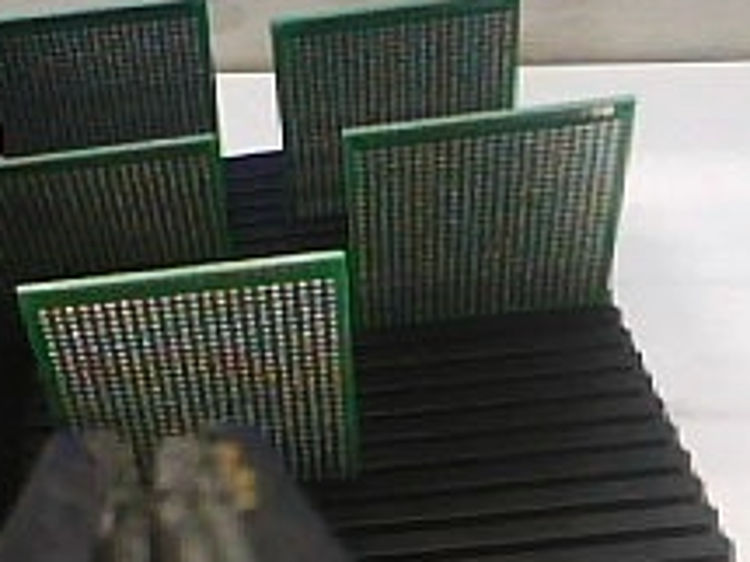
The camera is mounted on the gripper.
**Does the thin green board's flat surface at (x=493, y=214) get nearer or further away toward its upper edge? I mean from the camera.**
Nearer

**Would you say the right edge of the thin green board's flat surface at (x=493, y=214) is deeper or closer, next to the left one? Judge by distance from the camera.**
Deeper

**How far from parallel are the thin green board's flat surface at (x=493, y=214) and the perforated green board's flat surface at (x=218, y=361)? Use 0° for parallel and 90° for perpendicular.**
5°

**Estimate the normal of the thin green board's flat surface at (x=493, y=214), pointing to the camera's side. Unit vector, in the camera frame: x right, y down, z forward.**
(0.15, 0.81, -0.57)

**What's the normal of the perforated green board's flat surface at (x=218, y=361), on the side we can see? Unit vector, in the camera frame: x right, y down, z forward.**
(0.16, 0.75, -0.64)

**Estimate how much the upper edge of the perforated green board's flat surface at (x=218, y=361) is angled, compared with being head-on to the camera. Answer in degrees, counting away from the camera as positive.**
-52

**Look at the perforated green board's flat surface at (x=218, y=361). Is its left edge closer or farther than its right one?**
Closer

